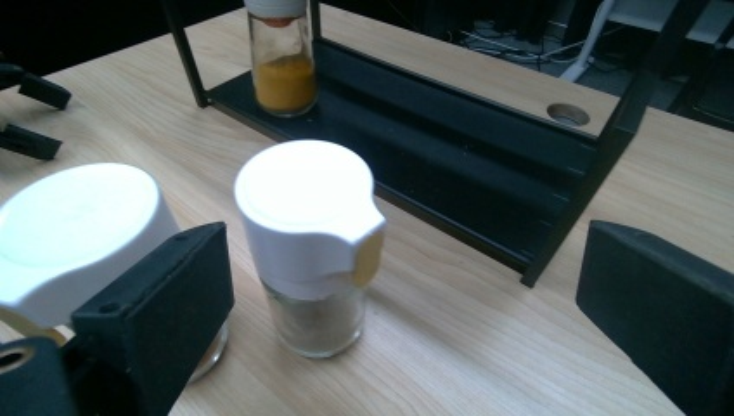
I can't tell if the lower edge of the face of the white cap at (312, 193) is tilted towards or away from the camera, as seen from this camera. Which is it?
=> Towards
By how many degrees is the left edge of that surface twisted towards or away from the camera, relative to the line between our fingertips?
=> 1° towards
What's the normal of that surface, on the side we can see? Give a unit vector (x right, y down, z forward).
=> x=0.02, y=-0.69, z=-0.73
